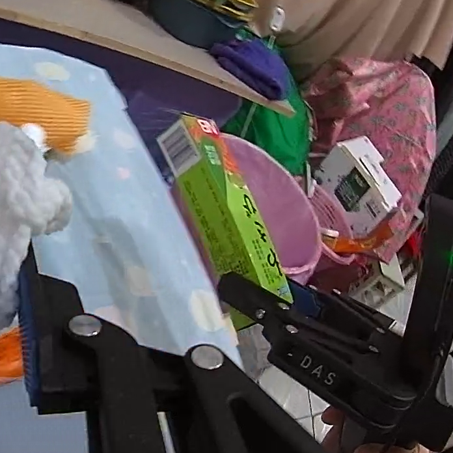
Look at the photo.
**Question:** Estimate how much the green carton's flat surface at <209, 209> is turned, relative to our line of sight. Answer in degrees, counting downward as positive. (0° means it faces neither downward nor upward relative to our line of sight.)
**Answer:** -2

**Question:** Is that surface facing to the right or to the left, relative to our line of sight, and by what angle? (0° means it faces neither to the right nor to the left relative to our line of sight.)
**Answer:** left by 29 degrees

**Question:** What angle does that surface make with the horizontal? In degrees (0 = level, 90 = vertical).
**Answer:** 77 degrees

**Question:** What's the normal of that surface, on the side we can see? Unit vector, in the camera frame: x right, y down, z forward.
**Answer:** x=-0.45, y=0.01, z=-0.89

